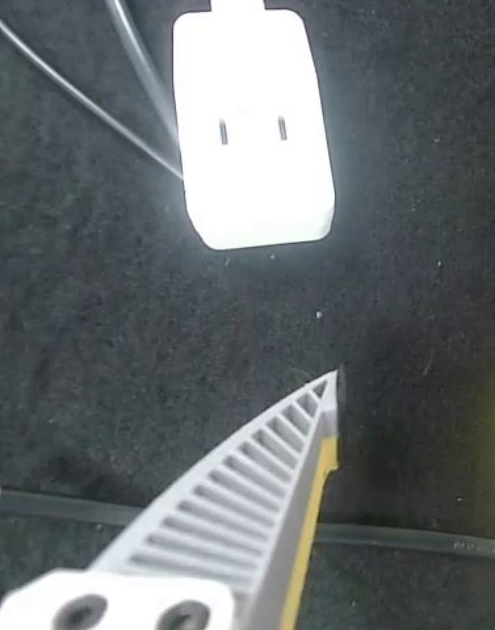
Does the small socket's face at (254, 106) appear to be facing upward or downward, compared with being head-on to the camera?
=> up
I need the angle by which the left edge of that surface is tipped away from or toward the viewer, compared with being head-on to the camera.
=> away by 2°
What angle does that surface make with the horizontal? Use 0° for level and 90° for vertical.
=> 5°
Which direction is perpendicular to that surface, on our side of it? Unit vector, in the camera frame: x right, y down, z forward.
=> (-0.06, -0.17, -0.98)
